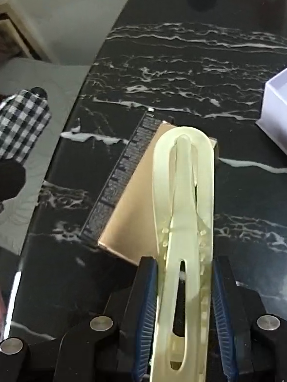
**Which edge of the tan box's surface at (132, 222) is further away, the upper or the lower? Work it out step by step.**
Normal (right, down, forward): x=-0.32, y=-0.35, z=-0.88
Result: Upper

